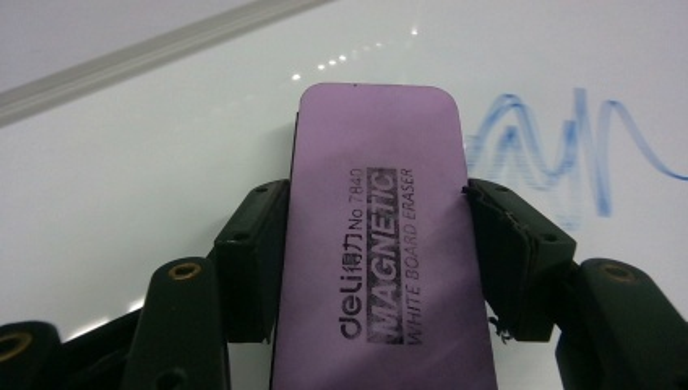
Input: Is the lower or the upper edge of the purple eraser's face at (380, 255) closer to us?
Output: the lower edge
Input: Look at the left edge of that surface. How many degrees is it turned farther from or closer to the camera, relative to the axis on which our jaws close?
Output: 0 deg
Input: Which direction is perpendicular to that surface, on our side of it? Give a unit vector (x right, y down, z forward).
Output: [0.01, -0.43, -0.90]
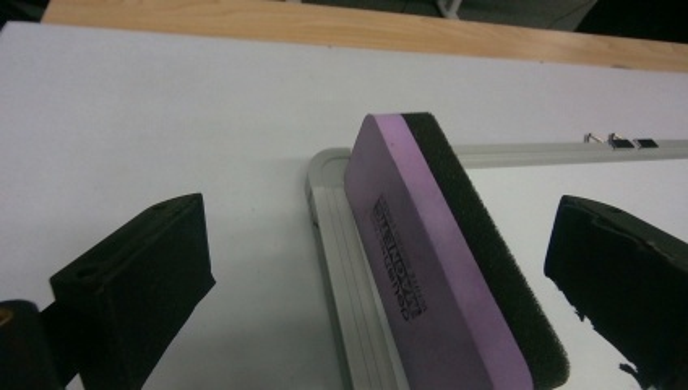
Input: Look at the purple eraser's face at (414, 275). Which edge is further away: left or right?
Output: the left edge
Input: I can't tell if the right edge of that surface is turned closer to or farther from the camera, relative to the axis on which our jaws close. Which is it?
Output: closer to the camera
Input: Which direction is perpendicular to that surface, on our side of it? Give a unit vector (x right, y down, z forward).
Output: [-0.93, 0.08, -0.36]
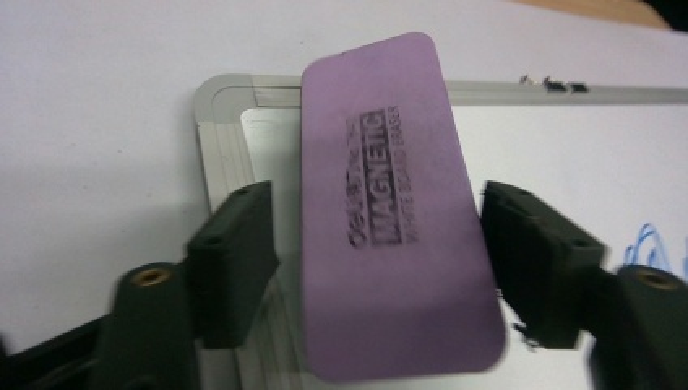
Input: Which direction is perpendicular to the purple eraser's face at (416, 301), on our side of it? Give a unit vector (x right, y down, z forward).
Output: [-0.25, -0.35, -0.90]
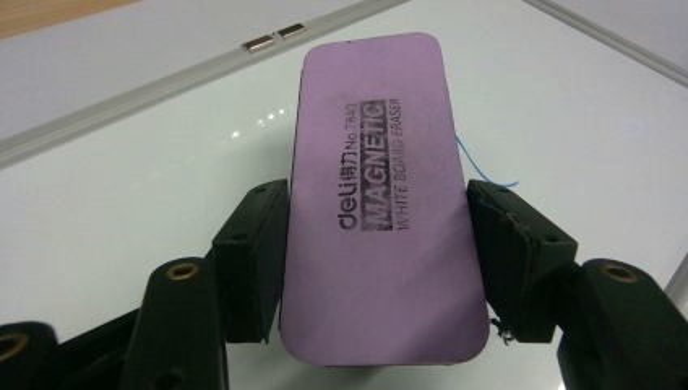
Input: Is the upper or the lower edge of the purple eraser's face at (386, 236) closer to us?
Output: the lower edge
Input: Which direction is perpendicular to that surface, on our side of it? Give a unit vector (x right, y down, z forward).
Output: [-0.12, -0.38, -0.92]
